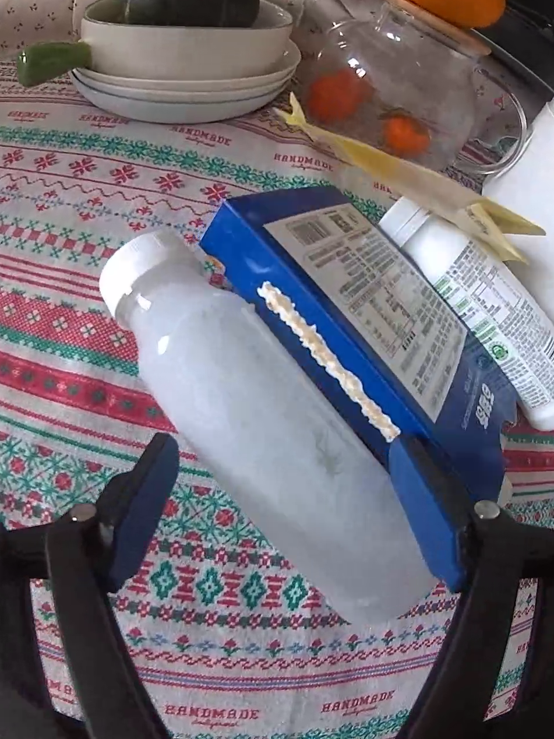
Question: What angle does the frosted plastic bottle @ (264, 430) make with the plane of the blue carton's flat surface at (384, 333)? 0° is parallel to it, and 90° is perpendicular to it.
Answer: 5°.

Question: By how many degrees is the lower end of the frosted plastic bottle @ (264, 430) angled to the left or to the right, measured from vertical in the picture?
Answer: To the right by 39°.

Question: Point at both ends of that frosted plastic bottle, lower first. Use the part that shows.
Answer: (416, 603) and (126, 243)

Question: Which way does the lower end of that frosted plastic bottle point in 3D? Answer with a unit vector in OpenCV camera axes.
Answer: x=0.62, y=0.77, z=-0.14

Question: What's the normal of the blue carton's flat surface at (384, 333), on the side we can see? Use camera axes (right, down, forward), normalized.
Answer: x=0.51, y=-0.43, z=-0.74

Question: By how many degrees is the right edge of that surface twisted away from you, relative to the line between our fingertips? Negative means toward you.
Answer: 30

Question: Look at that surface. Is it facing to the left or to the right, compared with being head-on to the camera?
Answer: To the right.

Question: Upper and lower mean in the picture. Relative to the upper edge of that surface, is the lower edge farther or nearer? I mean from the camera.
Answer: Nearer.

